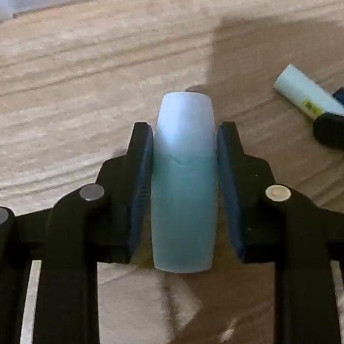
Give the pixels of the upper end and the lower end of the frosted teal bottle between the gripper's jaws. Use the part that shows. (186,92) and (185,272)
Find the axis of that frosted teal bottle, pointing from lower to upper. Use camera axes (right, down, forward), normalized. x=0.02, y=-0.99, z=0.13
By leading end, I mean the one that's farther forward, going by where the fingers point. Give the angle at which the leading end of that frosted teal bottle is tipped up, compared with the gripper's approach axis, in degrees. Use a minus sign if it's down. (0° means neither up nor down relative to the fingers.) 46
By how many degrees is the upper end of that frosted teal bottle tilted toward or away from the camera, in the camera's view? 6° away from the camera
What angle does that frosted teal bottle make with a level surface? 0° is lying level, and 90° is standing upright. 10°
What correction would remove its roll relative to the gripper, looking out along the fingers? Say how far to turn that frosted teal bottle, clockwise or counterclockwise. 0°
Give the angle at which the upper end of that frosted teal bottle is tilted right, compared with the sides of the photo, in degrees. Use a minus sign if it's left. 0
